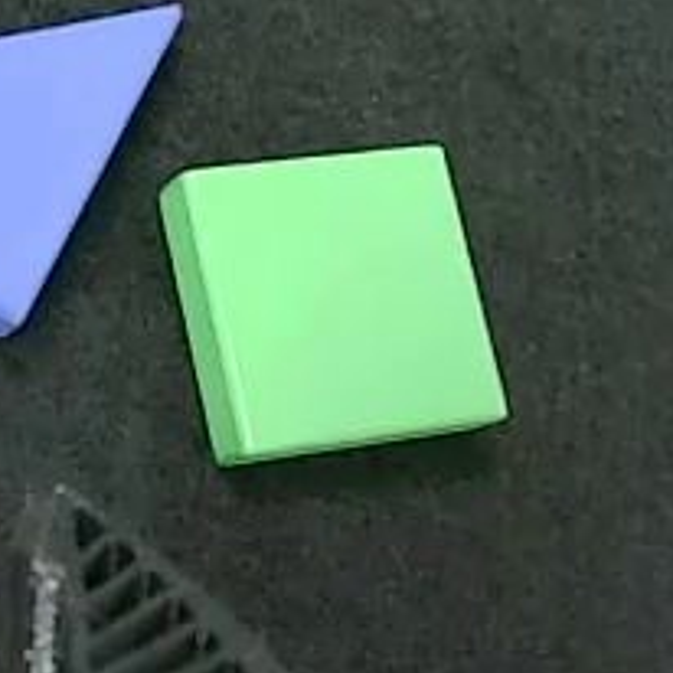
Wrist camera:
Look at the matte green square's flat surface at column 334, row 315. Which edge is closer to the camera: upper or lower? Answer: lower
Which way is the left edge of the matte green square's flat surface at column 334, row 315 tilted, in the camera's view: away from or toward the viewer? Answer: toward
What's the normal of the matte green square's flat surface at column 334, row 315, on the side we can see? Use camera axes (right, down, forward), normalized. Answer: x=0.48, y=-0.24, z=-0.84
